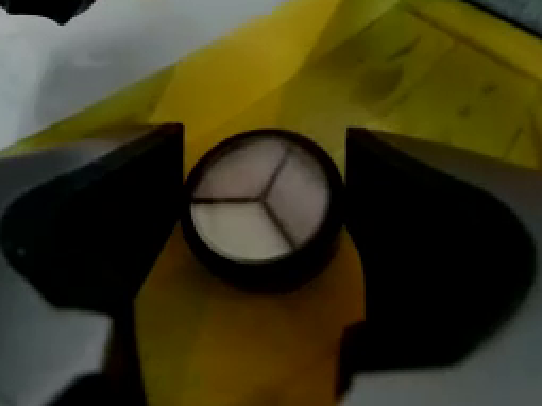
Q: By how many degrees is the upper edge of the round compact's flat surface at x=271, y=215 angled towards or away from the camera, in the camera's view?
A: 8° away
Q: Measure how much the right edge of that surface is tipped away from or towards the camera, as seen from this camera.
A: 0°
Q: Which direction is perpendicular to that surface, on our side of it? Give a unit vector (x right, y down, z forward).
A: [0.00, -0.17, -0.99]
